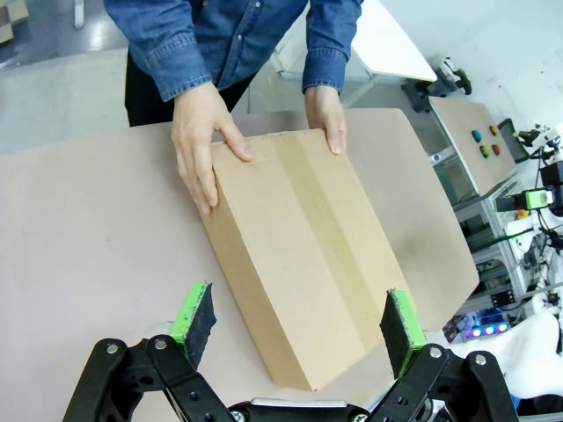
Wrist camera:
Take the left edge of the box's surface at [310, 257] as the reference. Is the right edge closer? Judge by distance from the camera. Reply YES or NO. NO
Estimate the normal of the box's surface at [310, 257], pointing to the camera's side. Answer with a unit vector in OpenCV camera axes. (0.47, -0.36, -0.81)
